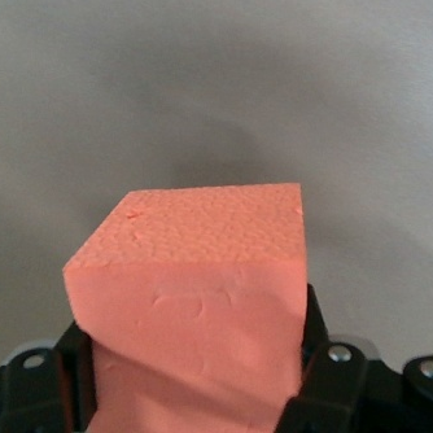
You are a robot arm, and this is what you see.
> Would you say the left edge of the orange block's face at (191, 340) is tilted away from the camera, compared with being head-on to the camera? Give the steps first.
Normal (right, down, forward): [-0.13, 0.37, -0.92]
Result: yes
